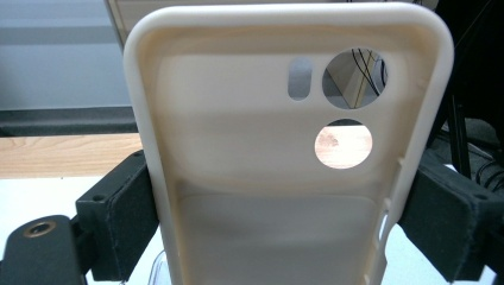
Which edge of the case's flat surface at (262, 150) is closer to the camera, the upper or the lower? the upper edge
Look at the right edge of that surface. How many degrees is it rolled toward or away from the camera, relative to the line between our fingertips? 0 deg
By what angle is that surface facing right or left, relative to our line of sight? right by 2 deg
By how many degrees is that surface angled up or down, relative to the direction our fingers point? down by 8 deg
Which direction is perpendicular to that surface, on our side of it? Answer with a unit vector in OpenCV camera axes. [0.00, 0.44, -0.90]
